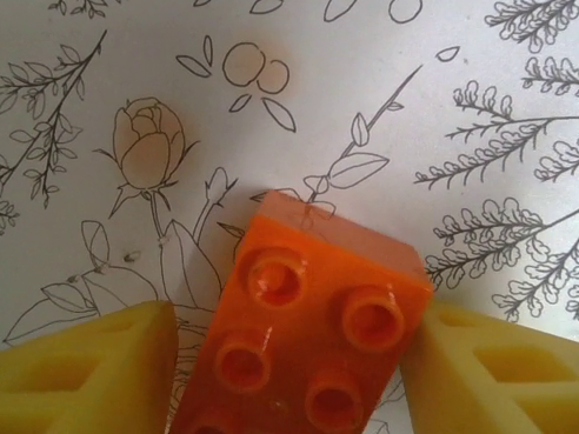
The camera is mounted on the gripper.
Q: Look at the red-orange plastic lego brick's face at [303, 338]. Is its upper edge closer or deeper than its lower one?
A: Closer.
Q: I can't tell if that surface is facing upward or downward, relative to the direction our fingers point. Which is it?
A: Up.
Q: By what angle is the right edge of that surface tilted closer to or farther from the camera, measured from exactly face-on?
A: 5° closer.
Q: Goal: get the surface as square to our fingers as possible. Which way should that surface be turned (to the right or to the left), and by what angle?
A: Turn it 7° right.
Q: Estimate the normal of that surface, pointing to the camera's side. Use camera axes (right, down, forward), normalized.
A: [-0.11, 0.28, -0.95]
